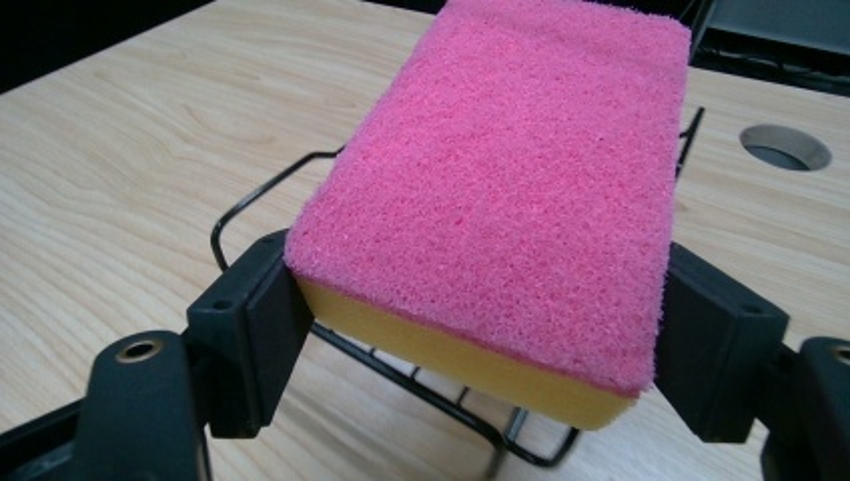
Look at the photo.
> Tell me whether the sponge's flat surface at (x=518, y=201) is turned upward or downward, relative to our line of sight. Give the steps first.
Normal (right, down, forward): x=-0.02, y=-0.49, z=-0.87
Result: Up.
